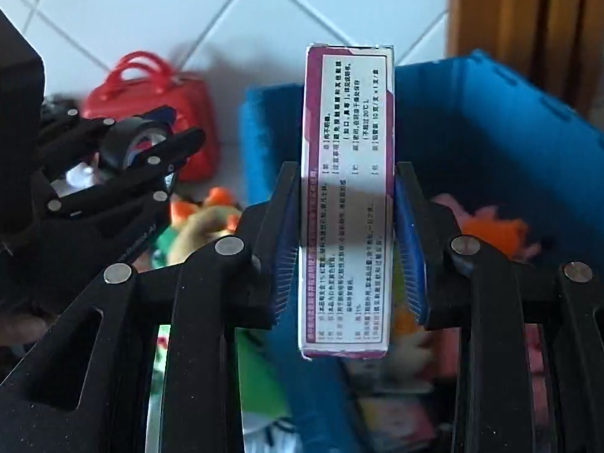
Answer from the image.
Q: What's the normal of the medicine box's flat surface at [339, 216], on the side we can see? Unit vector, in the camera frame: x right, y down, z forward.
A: x=-0.11, y=0.11, z=-0.99
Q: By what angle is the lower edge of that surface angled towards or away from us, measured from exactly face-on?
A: 5° away from us
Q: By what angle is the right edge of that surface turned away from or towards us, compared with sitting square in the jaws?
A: 0°
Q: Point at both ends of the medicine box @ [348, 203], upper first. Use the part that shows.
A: [352, 45] and [343, 359]
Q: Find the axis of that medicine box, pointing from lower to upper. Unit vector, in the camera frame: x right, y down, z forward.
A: x=0.04, y=-0.99, z=-0.12
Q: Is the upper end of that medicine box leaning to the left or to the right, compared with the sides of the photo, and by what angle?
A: 2° to the right
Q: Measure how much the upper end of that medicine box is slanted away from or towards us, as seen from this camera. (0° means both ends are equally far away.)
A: 3° towards us
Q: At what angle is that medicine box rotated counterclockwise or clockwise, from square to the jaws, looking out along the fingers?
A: 2° clockwise
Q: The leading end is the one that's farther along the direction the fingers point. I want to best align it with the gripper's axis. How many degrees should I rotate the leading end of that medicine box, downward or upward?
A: turn it 58° downward
